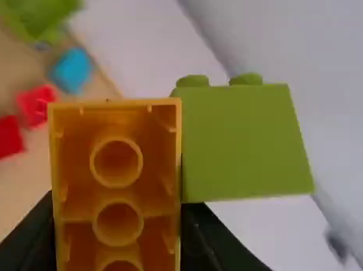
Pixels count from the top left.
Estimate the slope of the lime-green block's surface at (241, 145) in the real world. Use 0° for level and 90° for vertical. 33 degrees
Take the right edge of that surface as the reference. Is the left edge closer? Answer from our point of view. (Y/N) Y
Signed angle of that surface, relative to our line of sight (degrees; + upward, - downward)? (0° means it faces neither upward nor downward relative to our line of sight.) 18
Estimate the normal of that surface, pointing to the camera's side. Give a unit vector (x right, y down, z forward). (0.20, -0.31, -0.93)
